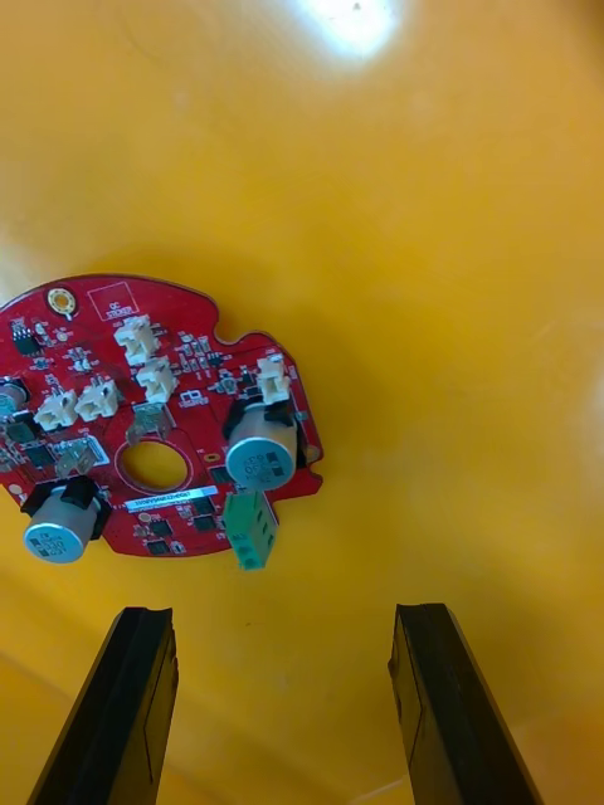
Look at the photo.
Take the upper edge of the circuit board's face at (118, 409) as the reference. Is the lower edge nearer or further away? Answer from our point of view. further away
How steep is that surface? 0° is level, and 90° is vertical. 9 degrees
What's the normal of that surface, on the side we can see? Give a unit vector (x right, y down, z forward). (0.01, 0.55, -0.84)
